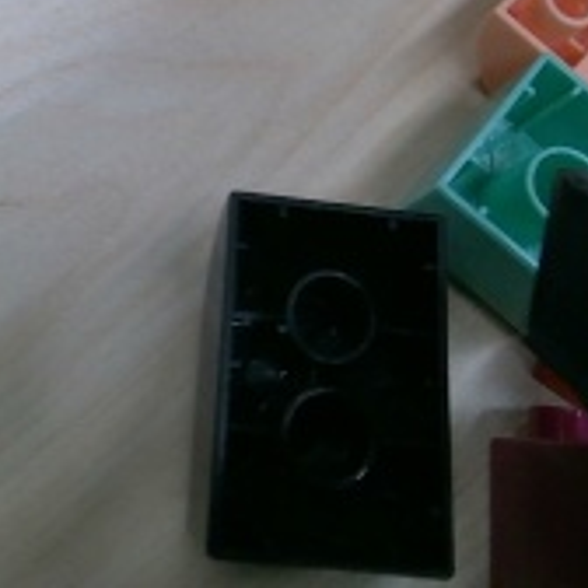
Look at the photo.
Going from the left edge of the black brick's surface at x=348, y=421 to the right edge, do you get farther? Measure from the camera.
yes
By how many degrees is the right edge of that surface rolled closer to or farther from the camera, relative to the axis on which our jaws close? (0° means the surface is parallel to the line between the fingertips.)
0°
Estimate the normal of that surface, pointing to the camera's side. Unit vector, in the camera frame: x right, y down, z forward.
(0.18, -0.14, -0.97)
